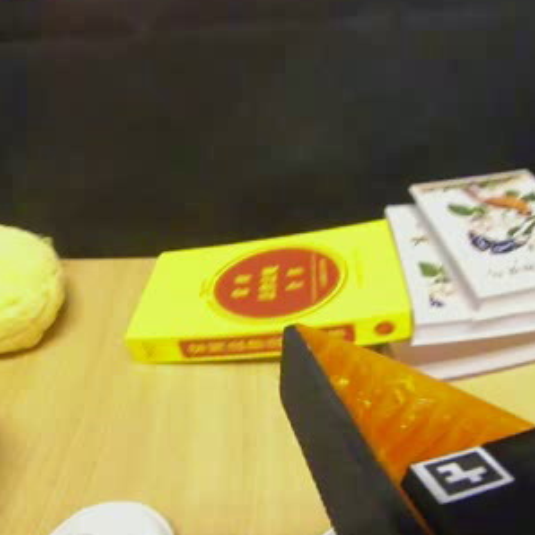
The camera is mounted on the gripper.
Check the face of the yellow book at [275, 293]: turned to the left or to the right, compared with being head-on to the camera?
Left

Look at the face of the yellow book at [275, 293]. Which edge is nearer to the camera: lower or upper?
Lower

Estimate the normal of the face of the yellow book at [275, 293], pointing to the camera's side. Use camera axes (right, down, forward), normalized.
(-0.19, -0.80, -0.57)

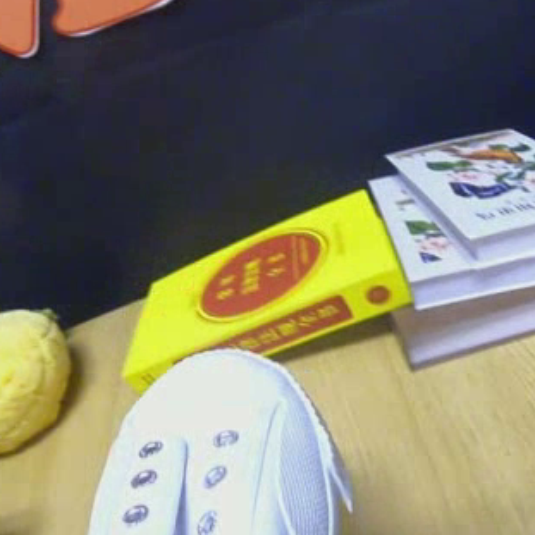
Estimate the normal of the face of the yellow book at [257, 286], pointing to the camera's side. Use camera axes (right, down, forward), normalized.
(-0.49, -0.75, -0.44)

